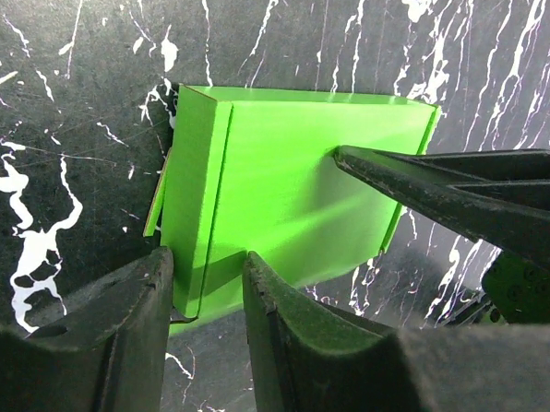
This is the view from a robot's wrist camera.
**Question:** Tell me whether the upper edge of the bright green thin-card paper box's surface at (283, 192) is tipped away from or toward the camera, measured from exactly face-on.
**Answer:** Toward

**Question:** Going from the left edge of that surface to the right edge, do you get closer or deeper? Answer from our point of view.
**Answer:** Deeper

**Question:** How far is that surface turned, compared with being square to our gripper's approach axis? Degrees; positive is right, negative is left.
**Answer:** 36

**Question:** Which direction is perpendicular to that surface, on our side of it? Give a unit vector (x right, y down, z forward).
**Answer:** (0.66, 0.42, -0.62)

